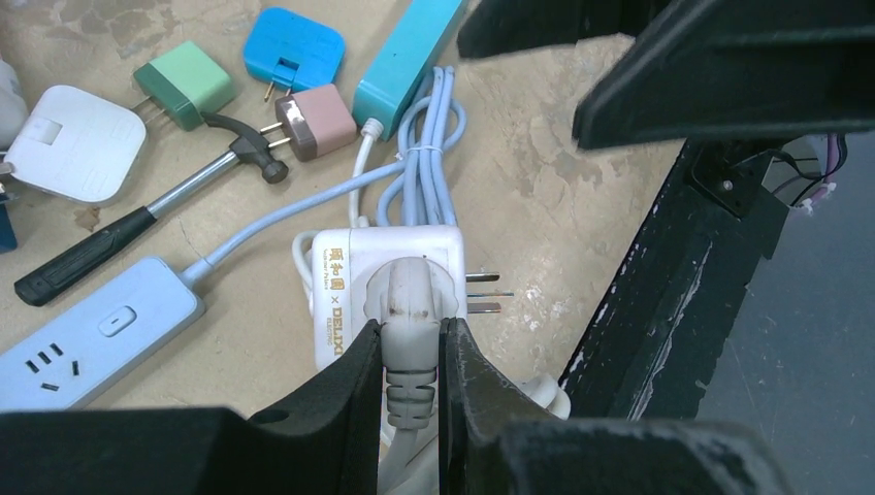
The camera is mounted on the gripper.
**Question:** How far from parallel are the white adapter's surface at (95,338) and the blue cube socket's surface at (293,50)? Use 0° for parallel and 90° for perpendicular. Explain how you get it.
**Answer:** Normal (right, down, forward): x=0.25, y=-0.25, z=-0.94
Other normal: x=0.25, y=-0.20, z=-0.95
Result: 3 degrees

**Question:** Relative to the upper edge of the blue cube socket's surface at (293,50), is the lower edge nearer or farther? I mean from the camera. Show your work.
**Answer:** Normal (right, down, forward): x=0.25, y=-0.20, z=-0.95
Result: nearer

